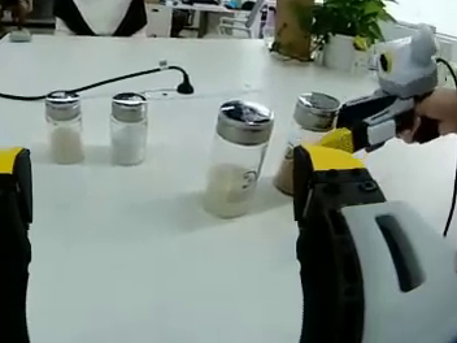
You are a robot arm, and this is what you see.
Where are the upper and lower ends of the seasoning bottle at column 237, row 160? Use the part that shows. column 248, row 102 and column 222, row 217
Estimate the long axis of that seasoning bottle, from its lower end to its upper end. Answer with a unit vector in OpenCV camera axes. (0.15, -0.80, -0.58)
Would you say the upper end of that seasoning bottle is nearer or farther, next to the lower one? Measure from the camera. nearer
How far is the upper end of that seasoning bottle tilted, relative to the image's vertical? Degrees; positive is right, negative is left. 13
